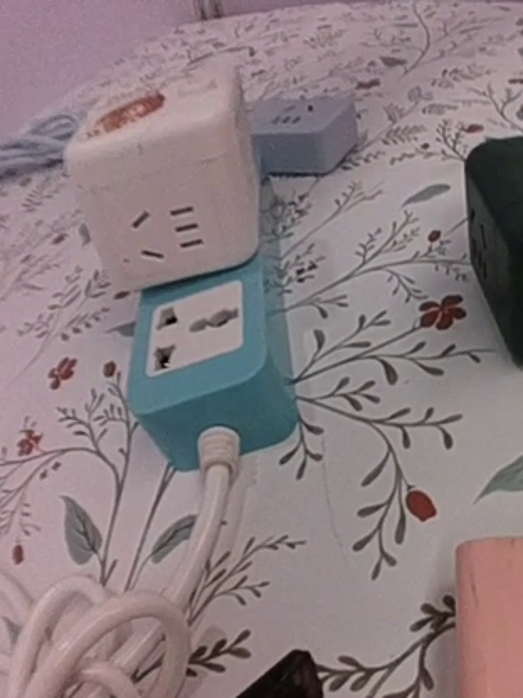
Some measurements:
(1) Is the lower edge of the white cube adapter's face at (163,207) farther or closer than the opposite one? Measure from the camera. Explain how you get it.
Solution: Normal (right, down, forward): x=0.06, y=0.69, z=-0.72
Result: farther
